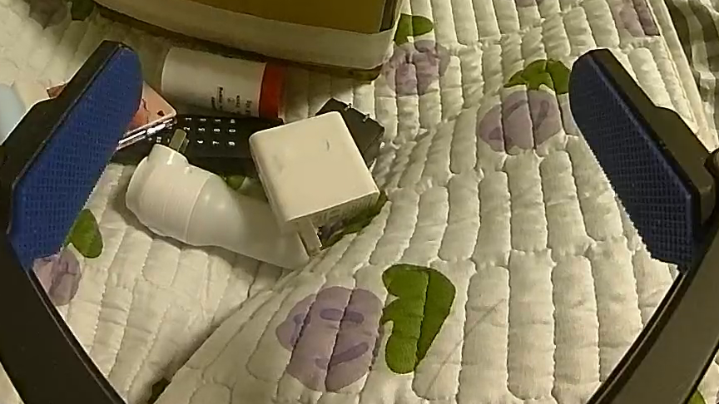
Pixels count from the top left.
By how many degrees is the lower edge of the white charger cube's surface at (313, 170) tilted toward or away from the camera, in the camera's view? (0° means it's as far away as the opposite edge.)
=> toward by 22°
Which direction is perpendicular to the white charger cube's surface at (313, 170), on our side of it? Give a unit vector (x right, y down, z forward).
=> (0.08, -0.32, -0.94)
